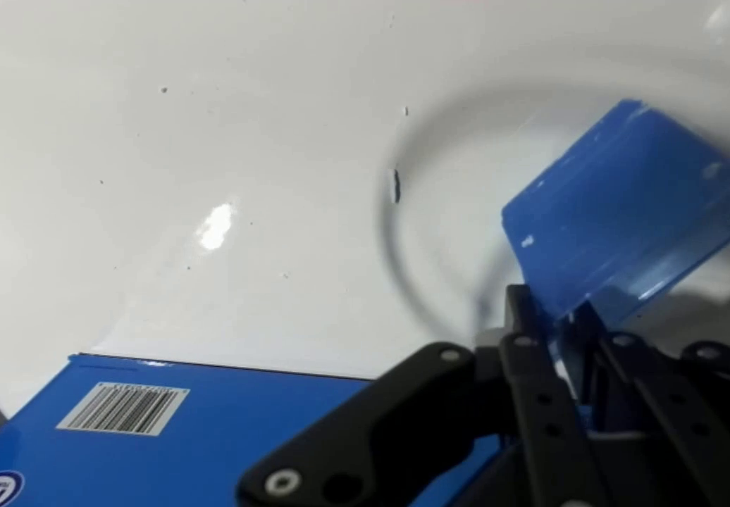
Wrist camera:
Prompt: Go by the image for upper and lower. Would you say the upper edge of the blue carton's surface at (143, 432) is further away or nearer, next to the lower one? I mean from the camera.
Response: further away

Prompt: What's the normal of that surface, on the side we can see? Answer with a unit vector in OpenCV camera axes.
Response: x=0.01, y=-0.89, z=-0.45

